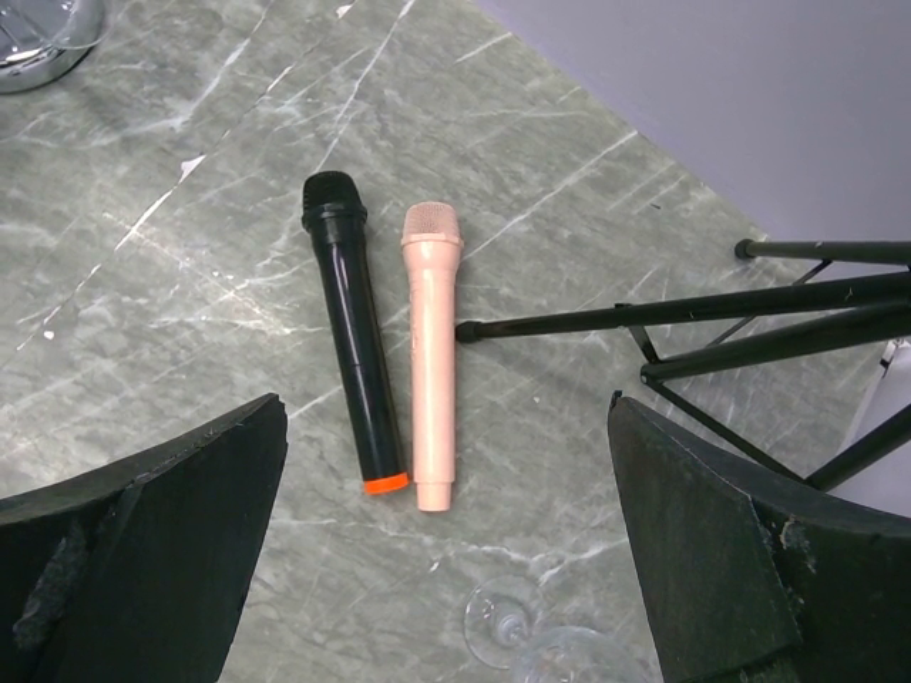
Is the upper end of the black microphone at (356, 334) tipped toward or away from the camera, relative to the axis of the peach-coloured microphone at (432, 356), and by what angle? 0 deg.
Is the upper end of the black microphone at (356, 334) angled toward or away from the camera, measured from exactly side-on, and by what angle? Away by 6 deg.
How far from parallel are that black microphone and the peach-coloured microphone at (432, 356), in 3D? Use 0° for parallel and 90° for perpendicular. 11 deg.
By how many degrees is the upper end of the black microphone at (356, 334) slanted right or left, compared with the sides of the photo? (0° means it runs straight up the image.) Left by 11 deg.
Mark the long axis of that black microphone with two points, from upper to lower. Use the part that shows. (325, 172) and (387, 492)
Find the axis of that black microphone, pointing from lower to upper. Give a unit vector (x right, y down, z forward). x=-0.20, y=-0.98, z=0.06
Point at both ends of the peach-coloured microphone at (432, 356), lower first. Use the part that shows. (434, 511) and (430, 202)
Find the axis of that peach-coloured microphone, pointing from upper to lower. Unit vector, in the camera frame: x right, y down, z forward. x=0.02, y=1.00, z=-0.08
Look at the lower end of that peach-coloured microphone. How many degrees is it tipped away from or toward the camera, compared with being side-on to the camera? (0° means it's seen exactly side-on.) Toward by 4 deg.
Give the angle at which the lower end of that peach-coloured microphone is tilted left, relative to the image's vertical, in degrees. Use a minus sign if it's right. -1
